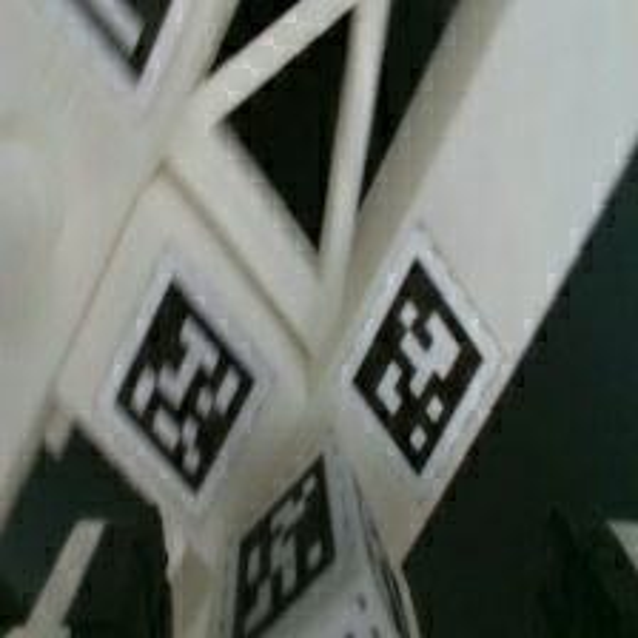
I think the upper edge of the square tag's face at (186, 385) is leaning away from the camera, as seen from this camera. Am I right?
No.
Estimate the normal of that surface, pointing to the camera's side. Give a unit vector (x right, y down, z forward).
x=0.06, y=0.27, z=-0.96
